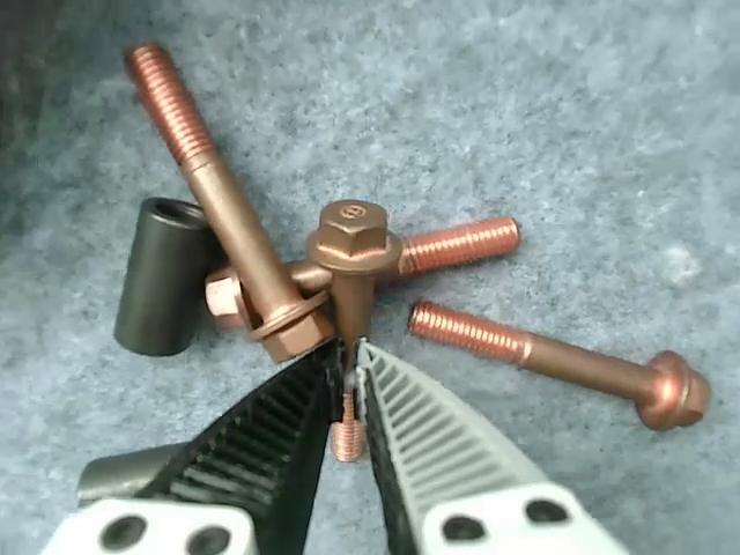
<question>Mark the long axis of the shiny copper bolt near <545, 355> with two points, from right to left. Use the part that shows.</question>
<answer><707, 406> and <410, 312></answer>
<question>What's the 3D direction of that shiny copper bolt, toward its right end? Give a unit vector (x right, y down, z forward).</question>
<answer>[0.95, 0.30, -0.01]</answer>
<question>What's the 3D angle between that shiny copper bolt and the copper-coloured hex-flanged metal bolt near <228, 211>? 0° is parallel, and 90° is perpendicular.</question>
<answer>44°</answer>
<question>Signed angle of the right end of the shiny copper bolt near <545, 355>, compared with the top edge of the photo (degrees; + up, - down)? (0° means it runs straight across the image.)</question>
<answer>-18</answer>
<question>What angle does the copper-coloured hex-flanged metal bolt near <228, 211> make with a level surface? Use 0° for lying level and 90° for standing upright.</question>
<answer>15°</answer>
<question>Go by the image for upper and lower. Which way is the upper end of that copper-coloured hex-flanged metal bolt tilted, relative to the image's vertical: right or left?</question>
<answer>left</answer>
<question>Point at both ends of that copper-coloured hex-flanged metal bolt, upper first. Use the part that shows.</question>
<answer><139, 47> and <304, 351></answer>
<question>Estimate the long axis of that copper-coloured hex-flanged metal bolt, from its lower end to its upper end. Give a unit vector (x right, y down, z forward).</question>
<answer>[-0.47, -0.88, 0.00]</answer>
